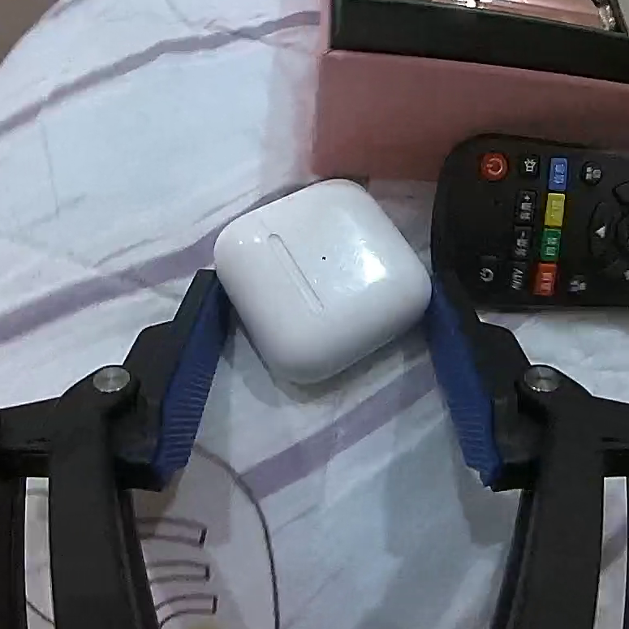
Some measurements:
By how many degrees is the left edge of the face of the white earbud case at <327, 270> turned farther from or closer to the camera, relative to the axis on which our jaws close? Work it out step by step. Normal (right, down, forward): [0.03, -0.29, -0.96]
Line between the fingertips: [1.00, 0.00, 0.00]
Result: closer by 1 degree
